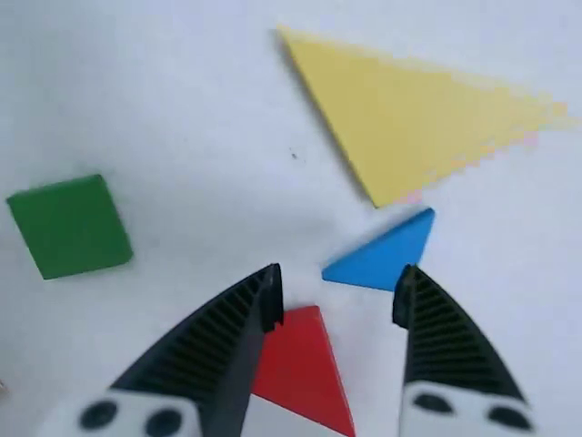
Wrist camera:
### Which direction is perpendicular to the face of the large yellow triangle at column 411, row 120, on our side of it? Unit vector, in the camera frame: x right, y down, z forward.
(-0.03, 0.29, -0.96)

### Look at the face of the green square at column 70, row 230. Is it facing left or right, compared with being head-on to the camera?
Left.

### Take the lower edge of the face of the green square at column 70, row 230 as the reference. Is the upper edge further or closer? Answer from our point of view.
Closer.

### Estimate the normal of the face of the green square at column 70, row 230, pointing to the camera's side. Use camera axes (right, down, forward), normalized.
(-0.07, 0.36, -0.93)

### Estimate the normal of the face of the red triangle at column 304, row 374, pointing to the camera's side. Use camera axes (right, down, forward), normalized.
(-0.06, 0.35, -0.93)

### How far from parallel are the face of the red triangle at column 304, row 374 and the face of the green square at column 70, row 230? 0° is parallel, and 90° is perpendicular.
1°.

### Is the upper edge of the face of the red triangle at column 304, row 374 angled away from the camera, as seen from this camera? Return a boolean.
False

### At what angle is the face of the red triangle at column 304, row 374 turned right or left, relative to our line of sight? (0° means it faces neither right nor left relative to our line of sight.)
3° left.

